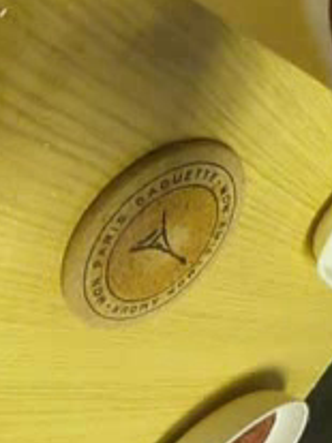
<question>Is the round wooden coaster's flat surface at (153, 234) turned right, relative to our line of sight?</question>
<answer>yes</answer>
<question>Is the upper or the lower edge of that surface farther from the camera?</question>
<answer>lower</answer>
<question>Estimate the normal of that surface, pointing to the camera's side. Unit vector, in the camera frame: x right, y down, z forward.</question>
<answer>(0.63, 0.46, -0.62)</answer>
